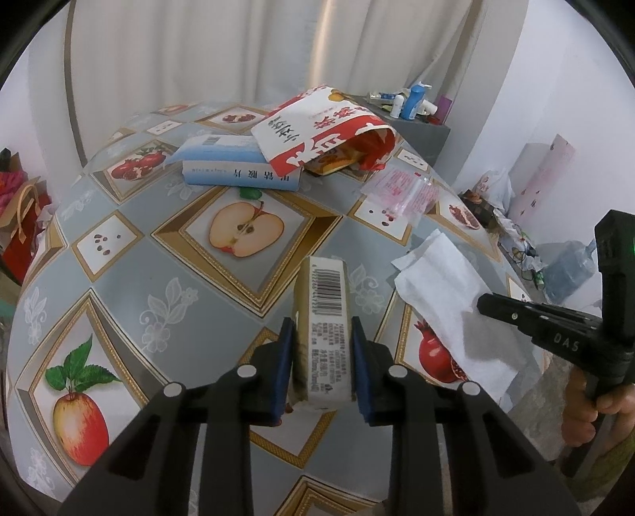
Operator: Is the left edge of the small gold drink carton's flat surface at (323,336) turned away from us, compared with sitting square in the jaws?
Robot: no
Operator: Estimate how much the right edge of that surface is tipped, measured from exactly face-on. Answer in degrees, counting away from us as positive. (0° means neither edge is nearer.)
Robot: 11
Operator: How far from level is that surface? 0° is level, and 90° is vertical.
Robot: 2 degrees
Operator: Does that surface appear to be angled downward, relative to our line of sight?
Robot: no
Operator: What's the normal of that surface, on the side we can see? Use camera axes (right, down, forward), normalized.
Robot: [0.16, -0.65, -0.74]
